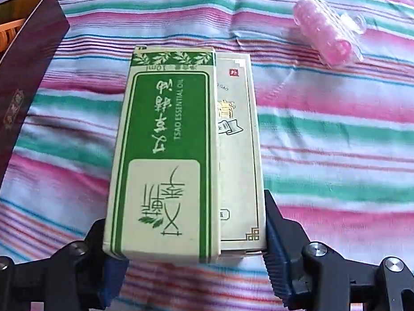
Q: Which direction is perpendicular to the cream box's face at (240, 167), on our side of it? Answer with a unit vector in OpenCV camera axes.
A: (0.03, -0.42, -0.91)
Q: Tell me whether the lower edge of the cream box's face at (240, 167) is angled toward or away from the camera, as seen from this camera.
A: toward the camera
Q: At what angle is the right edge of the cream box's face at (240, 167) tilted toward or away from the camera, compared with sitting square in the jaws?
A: 1 deg toward the camera
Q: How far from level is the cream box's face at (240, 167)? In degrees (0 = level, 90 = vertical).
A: 6 deg
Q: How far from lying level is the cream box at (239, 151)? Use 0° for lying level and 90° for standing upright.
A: 2 deg
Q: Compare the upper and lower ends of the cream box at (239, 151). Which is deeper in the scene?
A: the upper end
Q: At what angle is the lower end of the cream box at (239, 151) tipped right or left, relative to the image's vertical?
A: 2 deg right
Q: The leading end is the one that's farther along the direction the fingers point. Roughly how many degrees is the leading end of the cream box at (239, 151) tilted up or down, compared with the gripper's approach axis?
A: 44 deg up
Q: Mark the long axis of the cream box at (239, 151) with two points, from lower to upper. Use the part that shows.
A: (240, 251) and (234, 51)
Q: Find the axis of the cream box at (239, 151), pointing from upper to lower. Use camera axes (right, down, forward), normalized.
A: (-0.03, 0.91, -0.42)
